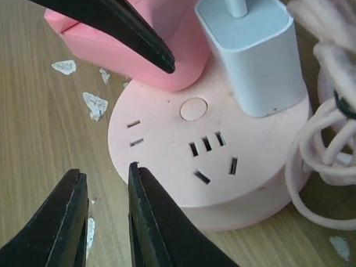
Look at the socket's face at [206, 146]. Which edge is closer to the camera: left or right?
The right edge.
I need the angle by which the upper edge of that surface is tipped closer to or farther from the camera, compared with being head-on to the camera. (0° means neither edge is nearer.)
Farther from the camera by 29°.
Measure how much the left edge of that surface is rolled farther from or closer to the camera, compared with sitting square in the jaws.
Farther from the camera by 31°.
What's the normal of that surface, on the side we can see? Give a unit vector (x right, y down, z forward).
x=-0.36, y=-0.49, z=-0.79
